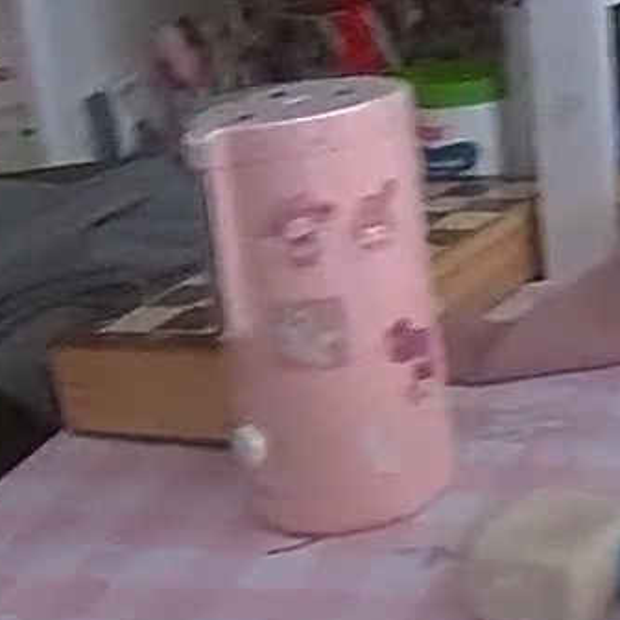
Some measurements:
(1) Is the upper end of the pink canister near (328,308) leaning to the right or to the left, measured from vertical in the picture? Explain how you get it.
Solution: Ends: upper (300,84); lower (364,532)
Result: To the left.
